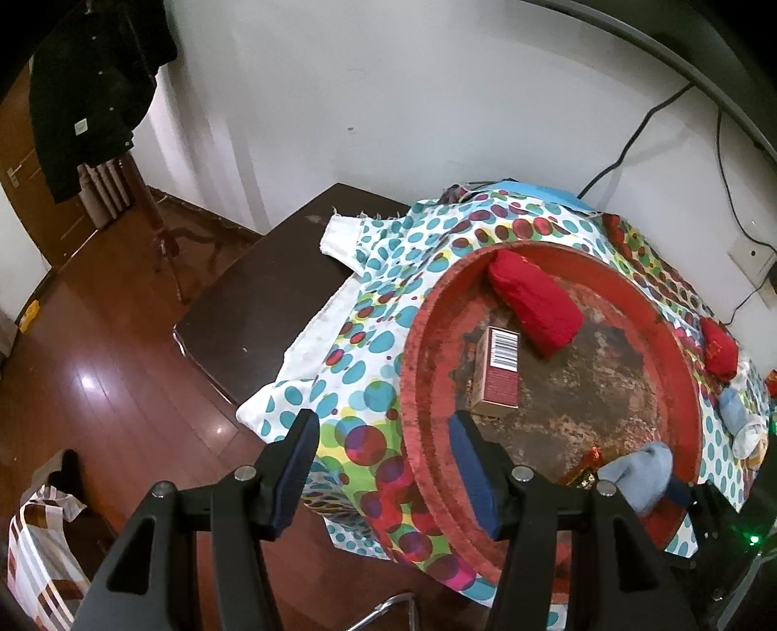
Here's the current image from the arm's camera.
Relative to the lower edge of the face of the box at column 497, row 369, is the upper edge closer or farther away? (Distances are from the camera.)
farther away

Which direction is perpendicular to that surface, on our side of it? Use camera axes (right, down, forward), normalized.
x=0.04, y=-0.55, z=-0.83

